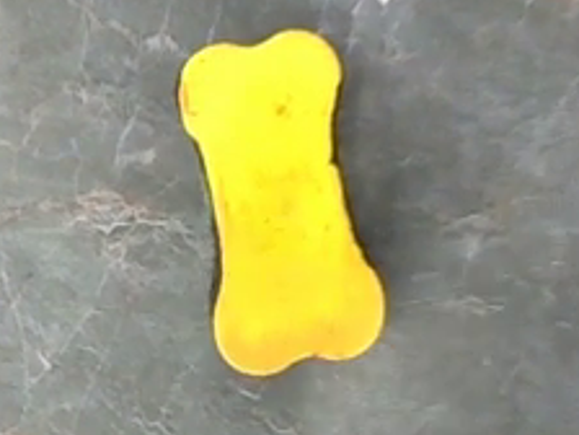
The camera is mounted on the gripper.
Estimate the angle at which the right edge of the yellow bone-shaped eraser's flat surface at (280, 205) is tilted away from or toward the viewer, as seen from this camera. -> away by 2 deg
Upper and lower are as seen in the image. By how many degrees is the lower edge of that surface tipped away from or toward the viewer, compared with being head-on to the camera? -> away by 3 deg
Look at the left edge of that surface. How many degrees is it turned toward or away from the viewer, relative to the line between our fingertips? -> toward by 2 deg
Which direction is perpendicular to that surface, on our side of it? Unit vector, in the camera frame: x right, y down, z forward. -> x=0.05, y=0.06, z=-1.00
